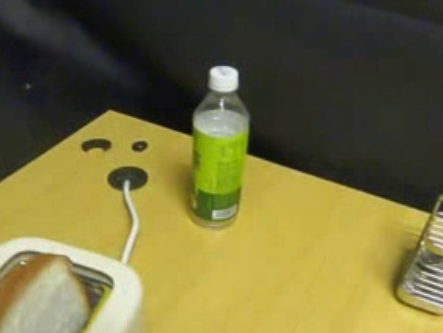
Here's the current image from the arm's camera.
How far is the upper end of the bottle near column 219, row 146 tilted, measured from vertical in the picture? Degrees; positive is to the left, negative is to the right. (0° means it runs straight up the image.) -3
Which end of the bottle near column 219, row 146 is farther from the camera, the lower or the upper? the lower end
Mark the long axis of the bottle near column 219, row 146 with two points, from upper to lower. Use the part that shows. column 222, row 66 and column 214, row 227
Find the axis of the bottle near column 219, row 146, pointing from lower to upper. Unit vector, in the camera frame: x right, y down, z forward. (0.04, -0.90, -0.43)
